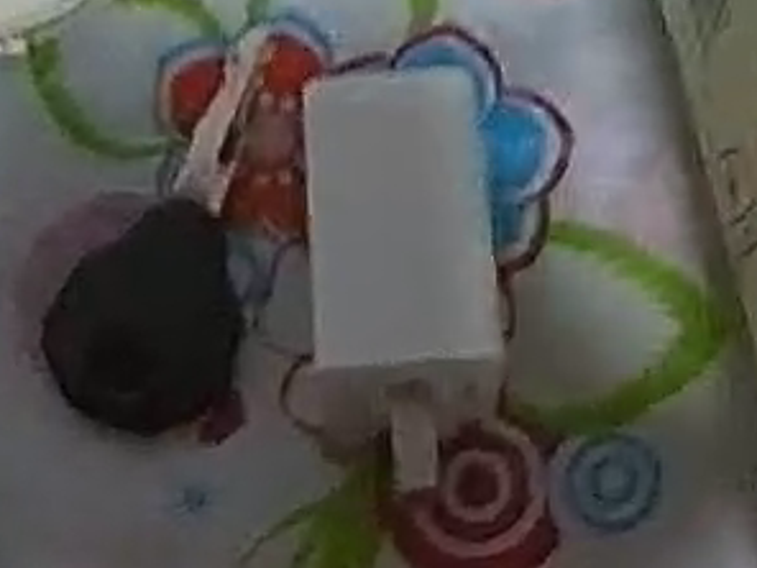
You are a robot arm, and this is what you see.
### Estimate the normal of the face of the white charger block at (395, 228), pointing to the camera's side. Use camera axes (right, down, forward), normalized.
(-0.04, -0.32, -0.95)

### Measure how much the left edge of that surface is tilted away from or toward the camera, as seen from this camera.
2° away from the camera

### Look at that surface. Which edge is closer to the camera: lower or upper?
the lower edge

